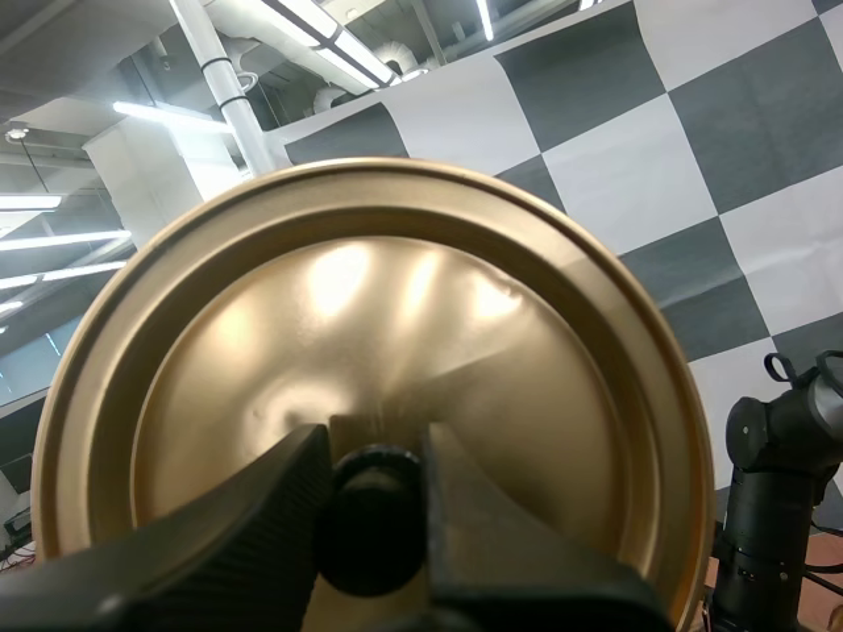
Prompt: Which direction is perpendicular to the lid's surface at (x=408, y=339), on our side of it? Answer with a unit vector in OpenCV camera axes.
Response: x=-0.03, y=-0.10, z=-0.99

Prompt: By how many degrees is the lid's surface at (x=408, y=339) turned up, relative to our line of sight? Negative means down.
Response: 3

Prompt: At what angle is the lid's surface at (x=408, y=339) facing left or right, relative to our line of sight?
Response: 3° left

